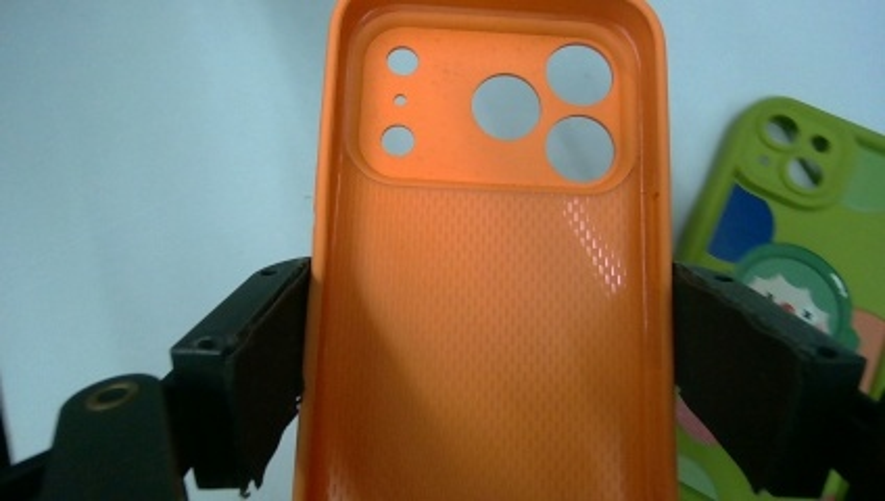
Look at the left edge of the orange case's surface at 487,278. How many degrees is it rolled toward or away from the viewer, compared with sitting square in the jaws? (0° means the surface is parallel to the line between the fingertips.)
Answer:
1 deg away
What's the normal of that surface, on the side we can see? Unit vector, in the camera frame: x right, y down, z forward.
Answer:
(-0.01, -0.12, -0.99)
